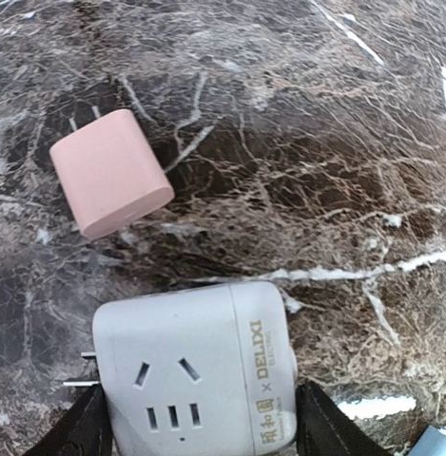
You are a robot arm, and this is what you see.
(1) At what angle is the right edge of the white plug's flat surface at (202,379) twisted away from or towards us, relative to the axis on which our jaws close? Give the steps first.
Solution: Normal (right, down, forward): (0.04, -0.25, -0.97)
Line between the fingertips: (1.00, -0.02, 0.06)
Result: 0°
